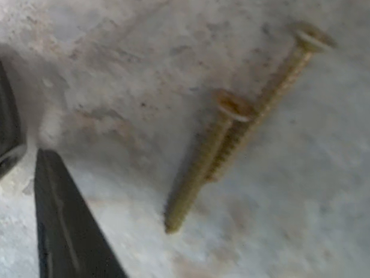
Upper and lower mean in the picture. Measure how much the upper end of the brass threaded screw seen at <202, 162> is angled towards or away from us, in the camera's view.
42 degrees towards us
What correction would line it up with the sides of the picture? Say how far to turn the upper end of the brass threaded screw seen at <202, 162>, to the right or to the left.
Turn it 28 degrees to the left
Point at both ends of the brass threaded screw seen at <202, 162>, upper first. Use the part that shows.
<238, 95> and <165, 231>
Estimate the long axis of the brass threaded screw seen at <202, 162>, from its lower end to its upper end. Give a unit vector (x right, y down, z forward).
[0.38, -0.66, -0.64]
